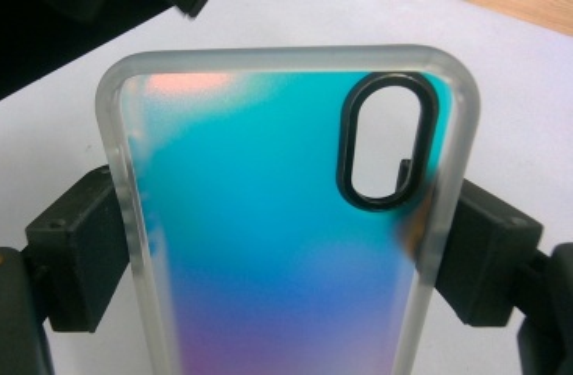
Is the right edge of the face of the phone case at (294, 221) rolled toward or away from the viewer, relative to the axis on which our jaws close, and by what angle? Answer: toward the viewer by 5 deg
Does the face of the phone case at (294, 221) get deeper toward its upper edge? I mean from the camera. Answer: no
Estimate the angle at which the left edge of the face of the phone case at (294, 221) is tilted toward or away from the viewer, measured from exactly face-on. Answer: toward the viewer by 4 deg
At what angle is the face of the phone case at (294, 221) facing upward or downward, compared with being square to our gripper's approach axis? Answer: downward by 3 deg
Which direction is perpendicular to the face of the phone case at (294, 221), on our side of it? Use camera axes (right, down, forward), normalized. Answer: x=0.04, y=0.36, z=-0.93
